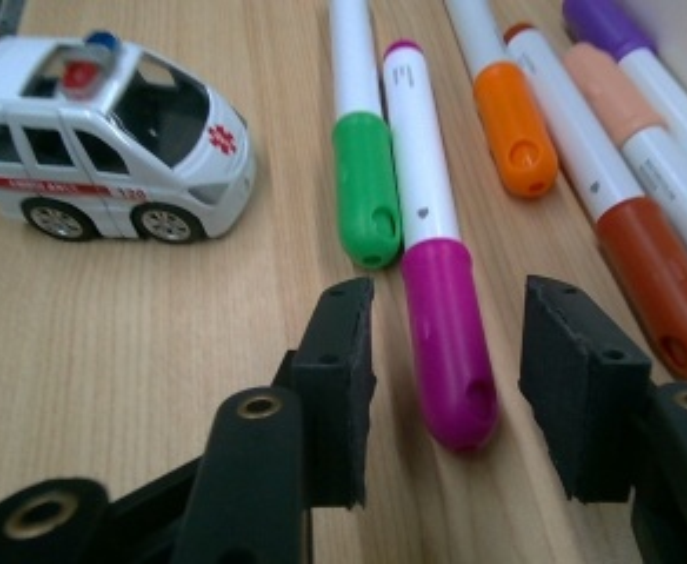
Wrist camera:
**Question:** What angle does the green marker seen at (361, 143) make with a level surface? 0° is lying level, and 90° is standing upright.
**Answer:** 1°

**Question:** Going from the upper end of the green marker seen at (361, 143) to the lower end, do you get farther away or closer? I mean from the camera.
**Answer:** Closer

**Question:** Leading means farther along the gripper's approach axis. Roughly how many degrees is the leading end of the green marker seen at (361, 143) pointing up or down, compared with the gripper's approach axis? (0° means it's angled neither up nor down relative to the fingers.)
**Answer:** 40° up

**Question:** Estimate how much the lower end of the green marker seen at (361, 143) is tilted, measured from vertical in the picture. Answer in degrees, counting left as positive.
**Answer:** -4

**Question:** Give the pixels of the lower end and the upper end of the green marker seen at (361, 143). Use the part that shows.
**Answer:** (370, 269) and (349, 0)

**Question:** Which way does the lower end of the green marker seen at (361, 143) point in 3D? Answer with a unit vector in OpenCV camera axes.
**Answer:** [0.04, 0.84, -0.54]

